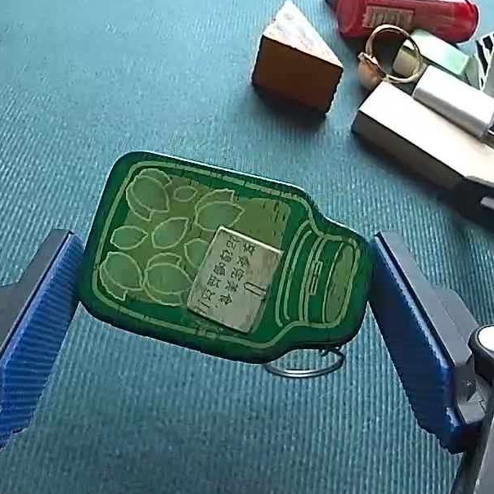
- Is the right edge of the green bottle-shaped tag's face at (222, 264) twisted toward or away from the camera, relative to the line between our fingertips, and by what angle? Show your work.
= Normal (right, down, forward): x=0.03, y=-0.14, z=-0.99
Line between the fingertips: x=1.00, y=0.00, z=0.06
Result: toward by 2°
